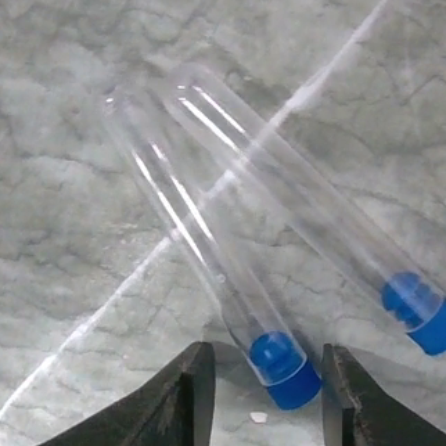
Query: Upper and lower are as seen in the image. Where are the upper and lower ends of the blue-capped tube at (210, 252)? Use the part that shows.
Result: (107, 92) and (307, 402)
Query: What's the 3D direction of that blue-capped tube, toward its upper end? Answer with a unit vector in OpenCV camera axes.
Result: [-0.52, -0.84, -0.13]
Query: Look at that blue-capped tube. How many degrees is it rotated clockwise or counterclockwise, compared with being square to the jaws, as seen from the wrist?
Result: 34 deg counterclockwise.
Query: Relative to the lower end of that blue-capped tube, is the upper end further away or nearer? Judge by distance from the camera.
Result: Nearer.
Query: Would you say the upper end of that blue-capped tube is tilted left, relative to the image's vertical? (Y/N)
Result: Y
